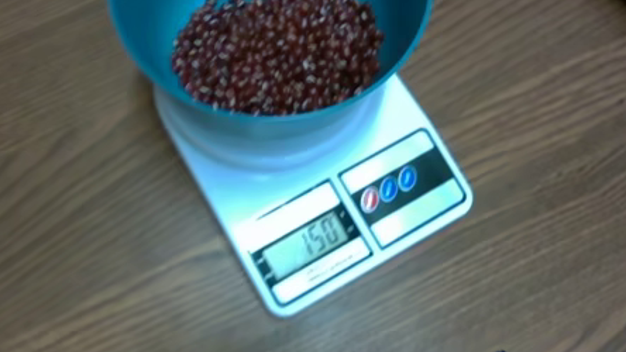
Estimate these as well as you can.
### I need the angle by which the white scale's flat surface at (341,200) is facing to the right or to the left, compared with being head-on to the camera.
Right by 12 deg

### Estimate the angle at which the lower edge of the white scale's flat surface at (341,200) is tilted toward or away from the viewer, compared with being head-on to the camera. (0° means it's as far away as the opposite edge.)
Toward by 11 deg

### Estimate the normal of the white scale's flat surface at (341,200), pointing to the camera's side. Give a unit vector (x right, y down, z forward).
[0.14, -0.24, -0.96]

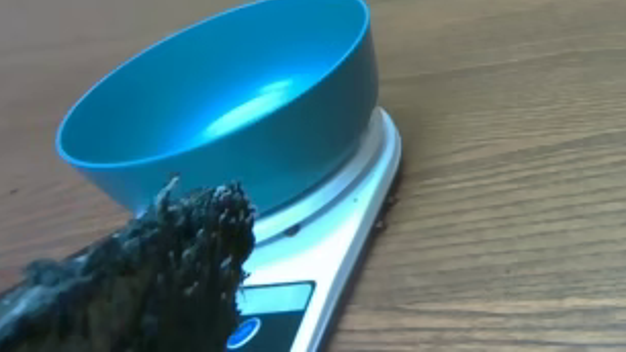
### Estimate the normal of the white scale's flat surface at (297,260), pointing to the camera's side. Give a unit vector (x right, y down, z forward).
[-0.38, -0.71, -0.60]

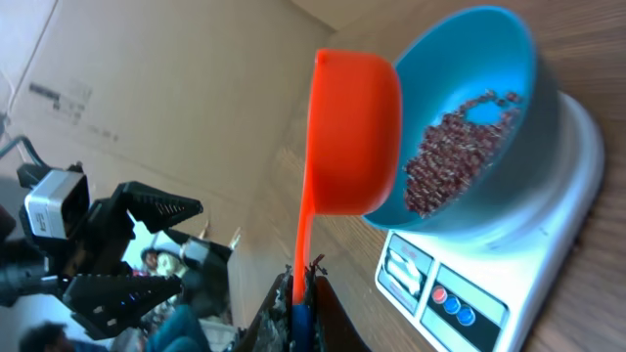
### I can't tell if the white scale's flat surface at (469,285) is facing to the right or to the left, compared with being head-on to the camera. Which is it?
Left

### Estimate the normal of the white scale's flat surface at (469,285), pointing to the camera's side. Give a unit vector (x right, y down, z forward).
[-0.90, -0.26, -0.36]

